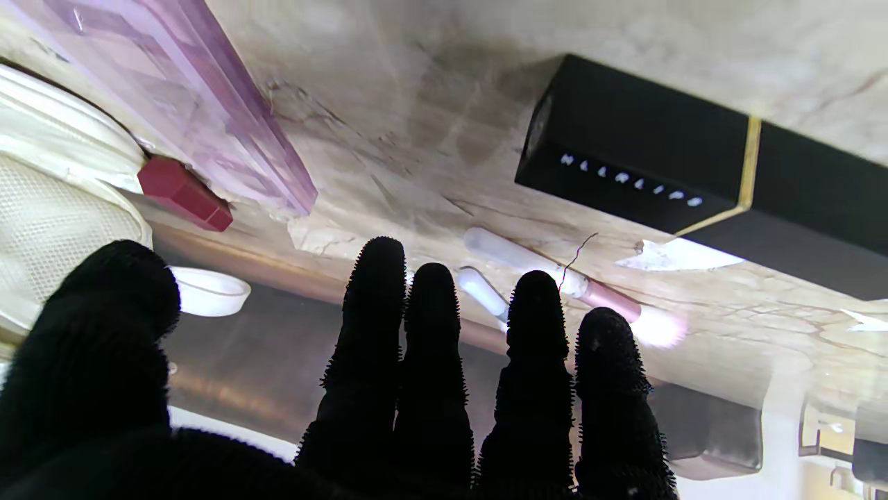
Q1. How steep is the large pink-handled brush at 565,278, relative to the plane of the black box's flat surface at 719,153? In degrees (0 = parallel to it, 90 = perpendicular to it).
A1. 20 degrees

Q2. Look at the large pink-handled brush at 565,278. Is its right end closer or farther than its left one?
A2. Farther

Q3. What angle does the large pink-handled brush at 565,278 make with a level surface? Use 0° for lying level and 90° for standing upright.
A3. 1 degree

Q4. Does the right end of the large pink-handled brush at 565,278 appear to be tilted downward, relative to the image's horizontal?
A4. Yes

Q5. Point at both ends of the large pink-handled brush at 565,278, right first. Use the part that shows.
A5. 683,336 and 466,230

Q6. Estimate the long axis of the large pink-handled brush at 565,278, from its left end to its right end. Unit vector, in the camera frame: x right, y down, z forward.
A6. [0.85, 0.38, 0.37]

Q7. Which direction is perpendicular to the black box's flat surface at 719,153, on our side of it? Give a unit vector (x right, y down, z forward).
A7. [0.10, -0.21, -0.97]

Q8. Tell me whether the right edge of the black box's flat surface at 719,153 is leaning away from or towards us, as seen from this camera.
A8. Away

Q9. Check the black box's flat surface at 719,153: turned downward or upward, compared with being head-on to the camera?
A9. Up

